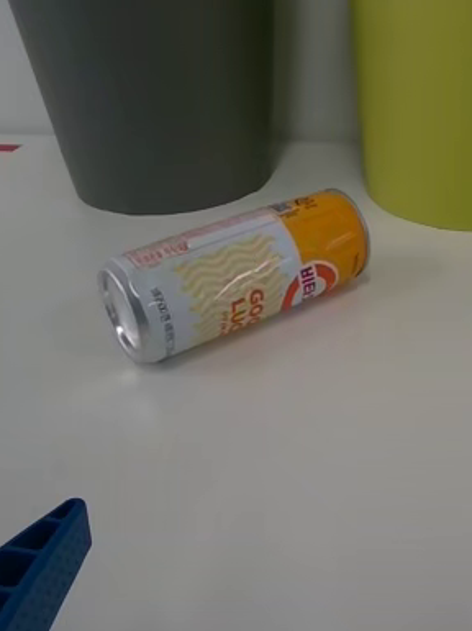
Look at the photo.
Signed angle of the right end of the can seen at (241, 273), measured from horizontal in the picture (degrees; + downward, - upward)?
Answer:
-22
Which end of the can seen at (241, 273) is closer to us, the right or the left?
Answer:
left
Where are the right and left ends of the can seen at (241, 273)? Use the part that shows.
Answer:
(365, 224) and (111, 325)
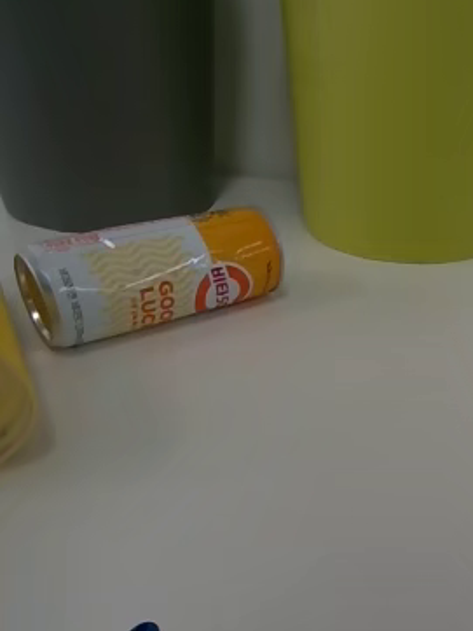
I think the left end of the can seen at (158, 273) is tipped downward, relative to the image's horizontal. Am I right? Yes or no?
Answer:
yes
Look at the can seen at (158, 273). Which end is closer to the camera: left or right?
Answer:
left
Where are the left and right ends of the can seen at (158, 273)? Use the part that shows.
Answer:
(24, 303) and (280, 246)
